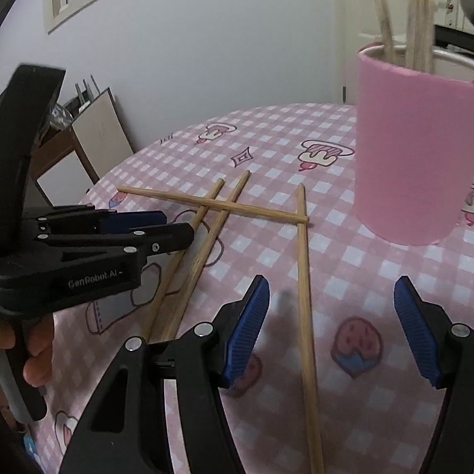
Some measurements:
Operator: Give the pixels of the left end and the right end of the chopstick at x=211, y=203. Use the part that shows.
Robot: x=116, y=186 and x=308, y=220
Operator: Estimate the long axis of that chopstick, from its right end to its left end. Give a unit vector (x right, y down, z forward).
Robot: [-0.84, -0.18, 0.51]
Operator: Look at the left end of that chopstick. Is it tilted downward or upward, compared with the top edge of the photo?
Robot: upward
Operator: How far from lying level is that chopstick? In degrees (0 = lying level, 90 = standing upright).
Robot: 0 degrees
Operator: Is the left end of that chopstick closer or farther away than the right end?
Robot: farther away
